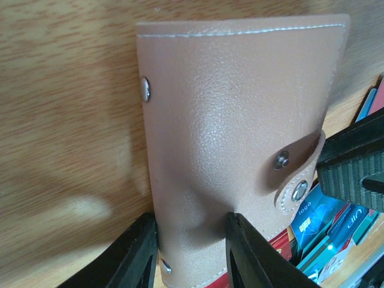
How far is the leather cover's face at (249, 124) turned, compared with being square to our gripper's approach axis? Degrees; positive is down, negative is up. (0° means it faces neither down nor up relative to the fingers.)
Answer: 3
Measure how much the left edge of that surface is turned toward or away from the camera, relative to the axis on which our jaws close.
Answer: 31 deg toward
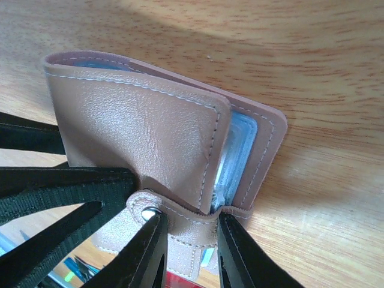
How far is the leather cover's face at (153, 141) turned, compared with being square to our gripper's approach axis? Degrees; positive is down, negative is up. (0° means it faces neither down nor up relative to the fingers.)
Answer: 3
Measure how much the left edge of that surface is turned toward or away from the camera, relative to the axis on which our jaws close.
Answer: 19 deg away
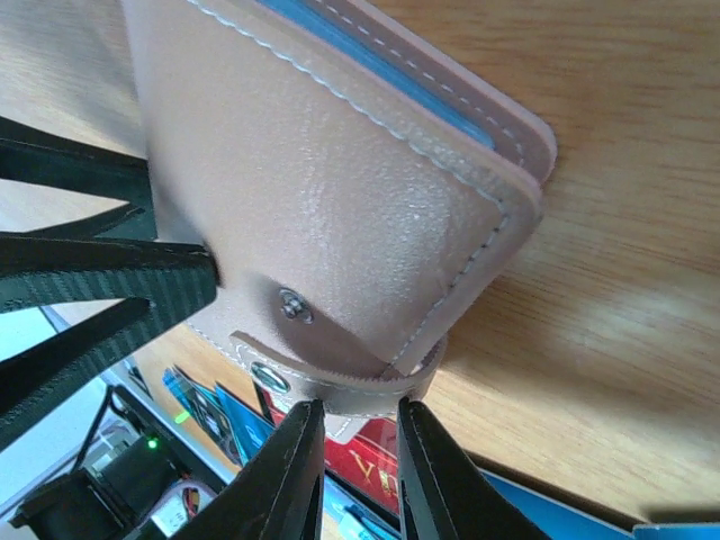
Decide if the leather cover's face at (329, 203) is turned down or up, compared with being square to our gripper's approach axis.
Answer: down
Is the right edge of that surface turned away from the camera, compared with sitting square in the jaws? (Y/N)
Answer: N
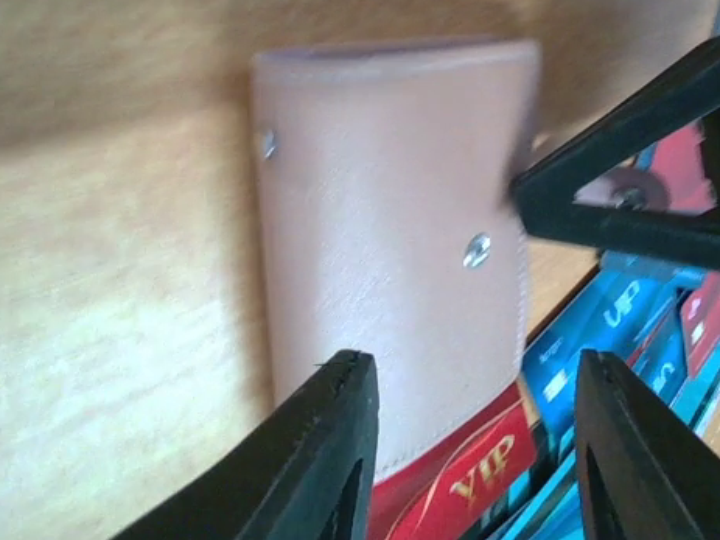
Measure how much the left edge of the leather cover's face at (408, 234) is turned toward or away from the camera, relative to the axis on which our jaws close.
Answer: 42 deg toward
